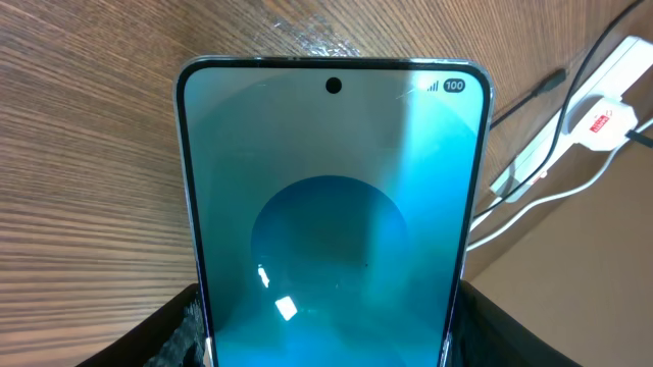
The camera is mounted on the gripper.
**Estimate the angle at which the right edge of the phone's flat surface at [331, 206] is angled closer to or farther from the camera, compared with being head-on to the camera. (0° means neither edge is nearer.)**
farther from the camera by 1 degree

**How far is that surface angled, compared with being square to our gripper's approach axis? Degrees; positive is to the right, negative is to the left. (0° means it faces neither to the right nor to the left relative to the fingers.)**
1

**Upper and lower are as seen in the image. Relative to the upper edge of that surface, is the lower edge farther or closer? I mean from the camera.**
farther

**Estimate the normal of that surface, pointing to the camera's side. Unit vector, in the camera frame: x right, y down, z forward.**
x=0.01, y=0.31, z=-0.95

